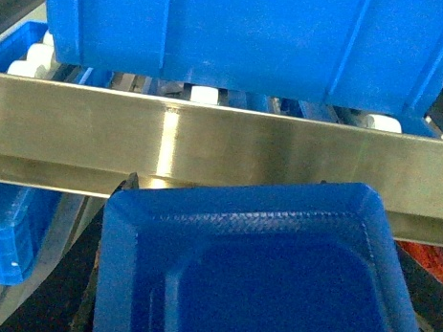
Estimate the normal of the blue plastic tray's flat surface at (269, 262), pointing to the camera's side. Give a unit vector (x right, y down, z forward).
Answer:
(0.11, -0.34, -0.93)
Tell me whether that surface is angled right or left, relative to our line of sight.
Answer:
Right.
